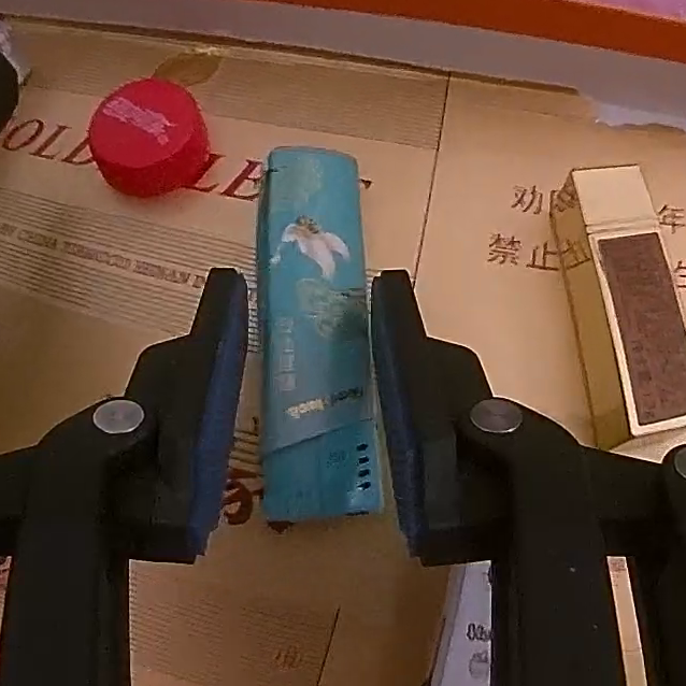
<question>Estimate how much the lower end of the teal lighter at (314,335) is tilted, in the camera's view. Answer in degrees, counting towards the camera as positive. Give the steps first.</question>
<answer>Ends: lower (321,520); upper (307,147)
Axis, upper to lower (right, down, forward): [0.06, 0.94, -0.34]
Result: 22</answer>
